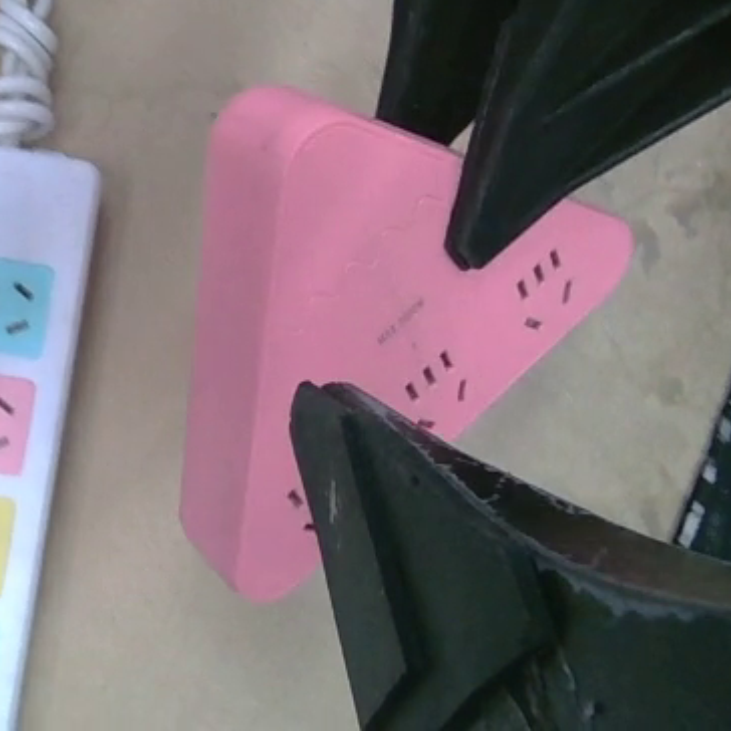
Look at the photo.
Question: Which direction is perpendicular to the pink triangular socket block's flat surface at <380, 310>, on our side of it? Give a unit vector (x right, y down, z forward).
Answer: x=0.63, y=0.45, z=-0.63

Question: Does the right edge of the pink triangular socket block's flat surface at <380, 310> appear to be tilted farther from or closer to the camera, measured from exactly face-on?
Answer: farther from the camera

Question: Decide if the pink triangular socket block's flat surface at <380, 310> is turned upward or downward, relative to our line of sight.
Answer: downward

